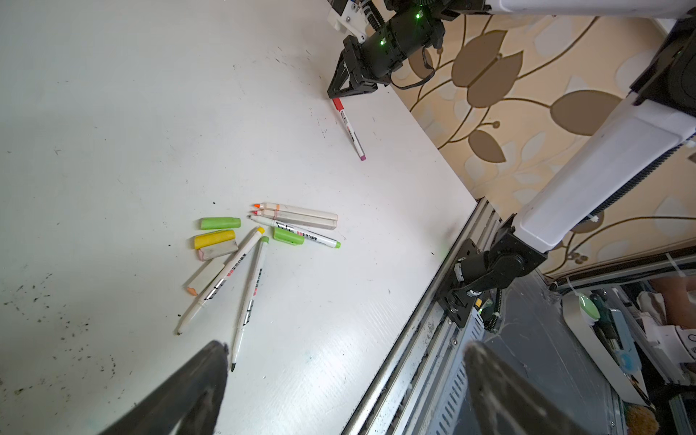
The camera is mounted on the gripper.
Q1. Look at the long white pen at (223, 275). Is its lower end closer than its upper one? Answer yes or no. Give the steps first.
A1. Ends: lower (175, 332); upper (263, 228)
Axis, upper to lower (right, down, forward): x=-0.41, y=0.66, z=-0.63
Result: Yes.

